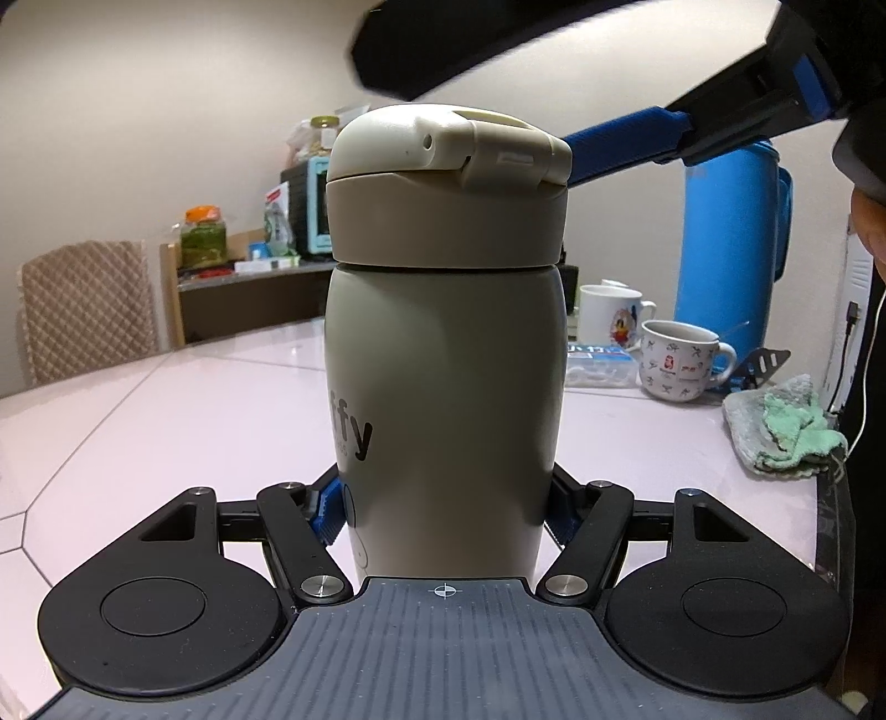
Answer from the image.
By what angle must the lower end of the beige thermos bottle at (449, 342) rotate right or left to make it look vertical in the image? Turn it right by 2°
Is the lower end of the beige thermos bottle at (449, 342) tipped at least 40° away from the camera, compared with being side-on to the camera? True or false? False
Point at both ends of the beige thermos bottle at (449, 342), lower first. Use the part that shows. (442, 580) and (455, 105)
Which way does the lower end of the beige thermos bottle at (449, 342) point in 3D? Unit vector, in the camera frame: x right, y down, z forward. [-0.02, 0.97, 0.26]
